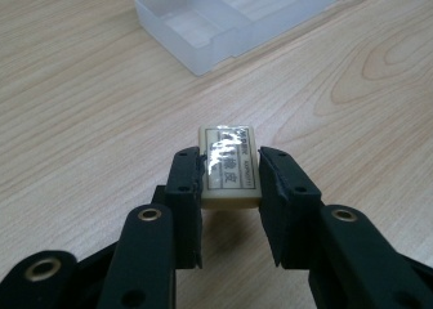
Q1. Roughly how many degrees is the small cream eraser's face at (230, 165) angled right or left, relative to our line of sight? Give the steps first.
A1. Normal (right, down, forward): (0.01, -0.60, -0.80)
Result: right by 3 deg

